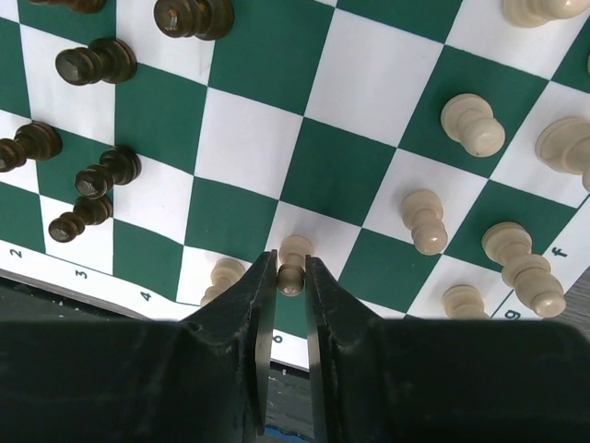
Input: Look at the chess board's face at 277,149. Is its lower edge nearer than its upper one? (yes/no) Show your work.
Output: Normal (right, down, forward): x=-0.15, y=0.49, z=-0.86
Result: no
